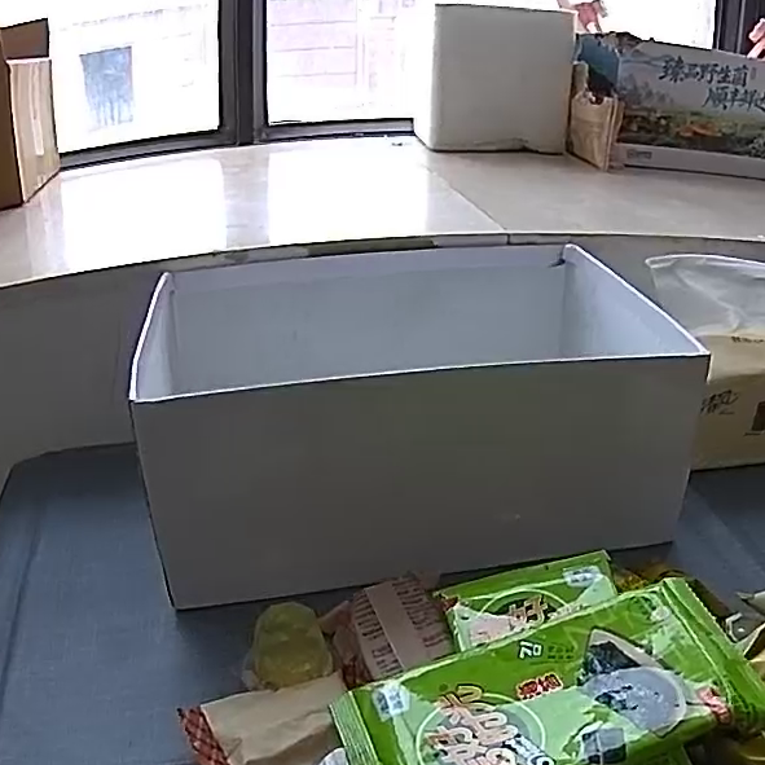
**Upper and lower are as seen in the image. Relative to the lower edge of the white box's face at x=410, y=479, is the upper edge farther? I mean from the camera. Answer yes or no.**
no

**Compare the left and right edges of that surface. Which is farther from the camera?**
right

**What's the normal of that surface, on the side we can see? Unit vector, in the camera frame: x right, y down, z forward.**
x=0.17, y=0.41, z=-0.90

